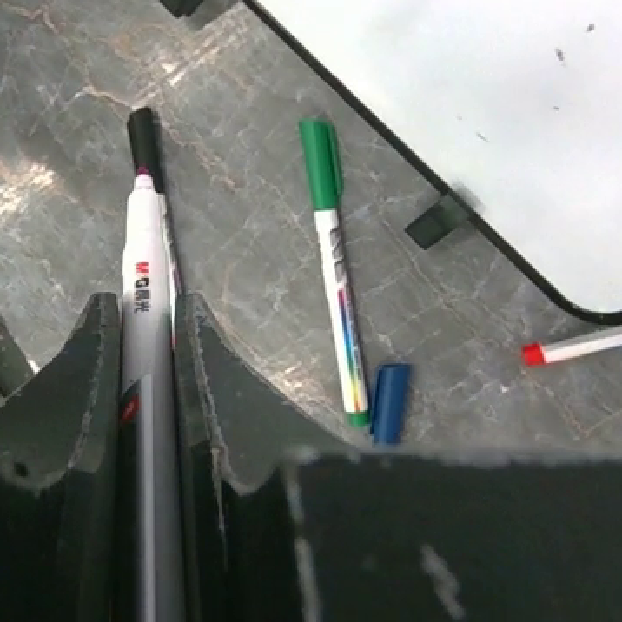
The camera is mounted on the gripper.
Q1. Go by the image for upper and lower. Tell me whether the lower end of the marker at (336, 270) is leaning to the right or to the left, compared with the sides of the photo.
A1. right

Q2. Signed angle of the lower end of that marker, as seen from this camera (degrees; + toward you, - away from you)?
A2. -7

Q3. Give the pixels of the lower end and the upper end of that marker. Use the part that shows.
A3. (358, 427) and (314, 118)

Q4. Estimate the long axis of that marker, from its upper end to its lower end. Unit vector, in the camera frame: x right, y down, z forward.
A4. (0.13, 0.98, 0.16)

